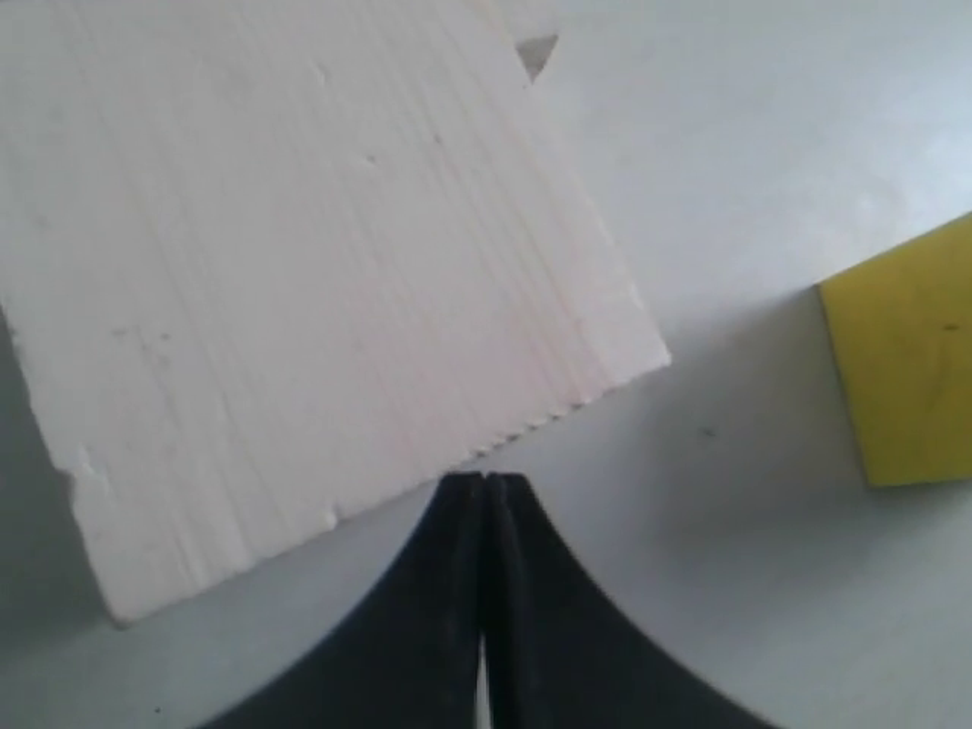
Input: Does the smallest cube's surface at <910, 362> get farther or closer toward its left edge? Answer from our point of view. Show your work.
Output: Normal (right, down, forward): [-0.94, 0.06, -0.32]
Result: Farther.
